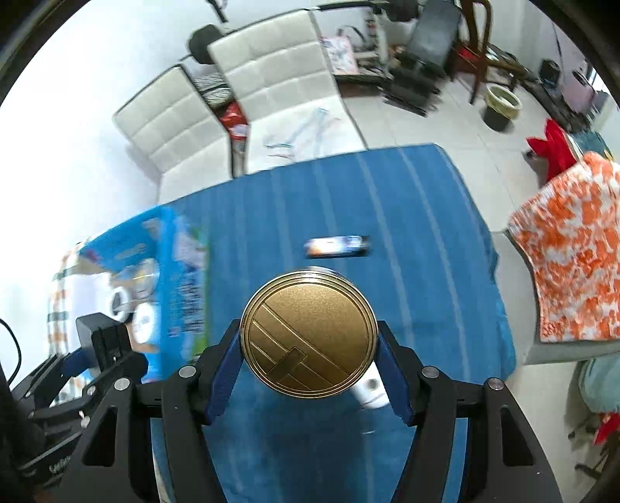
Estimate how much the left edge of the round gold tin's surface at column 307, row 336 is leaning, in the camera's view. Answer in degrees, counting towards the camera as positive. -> -4
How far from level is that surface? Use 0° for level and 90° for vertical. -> 13 degrees
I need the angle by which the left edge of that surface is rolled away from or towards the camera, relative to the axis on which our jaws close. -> away by 4 degrees
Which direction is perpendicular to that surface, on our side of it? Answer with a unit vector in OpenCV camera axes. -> (-0.06, -0.17, -0.98)
